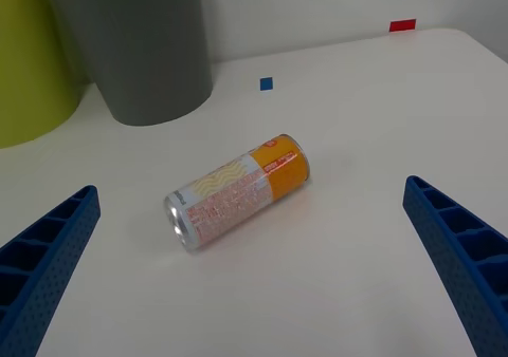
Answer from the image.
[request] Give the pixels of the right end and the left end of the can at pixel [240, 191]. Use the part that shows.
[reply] [303, 153] and [173, 230]
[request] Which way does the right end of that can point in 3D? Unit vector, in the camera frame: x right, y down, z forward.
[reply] (0.82, -0.47, 0.33)
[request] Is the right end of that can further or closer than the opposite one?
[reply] Further
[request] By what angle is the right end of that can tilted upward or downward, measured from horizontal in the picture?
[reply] Upward by 31 degrees
